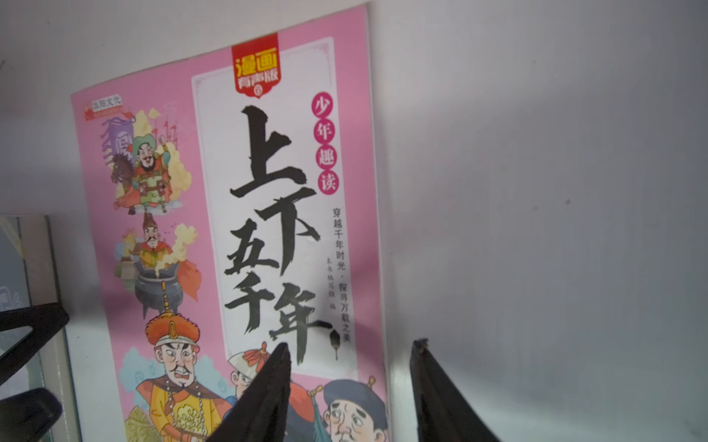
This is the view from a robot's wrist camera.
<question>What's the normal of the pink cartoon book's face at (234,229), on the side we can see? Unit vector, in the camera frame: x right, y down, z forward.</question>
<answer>[-0.27, 0.14, -0.95]</answer>
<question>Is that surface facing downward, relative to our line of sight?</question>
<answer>yes</answer>
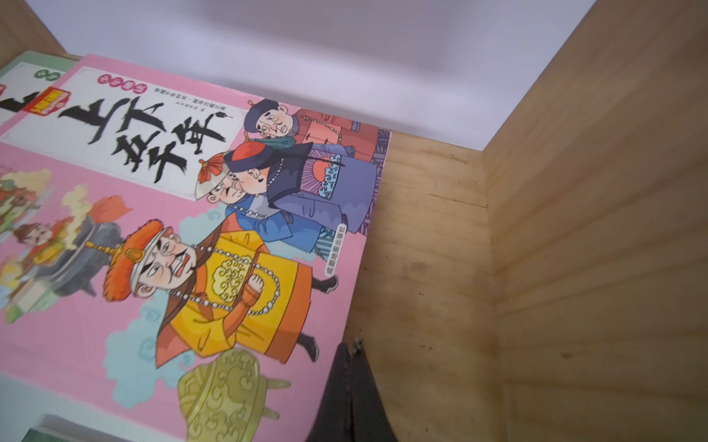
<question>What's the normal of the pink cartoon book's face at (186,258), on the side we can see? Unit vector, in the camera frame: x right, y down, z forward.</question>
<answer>[0.10, -0.44, -0.89]</answer>
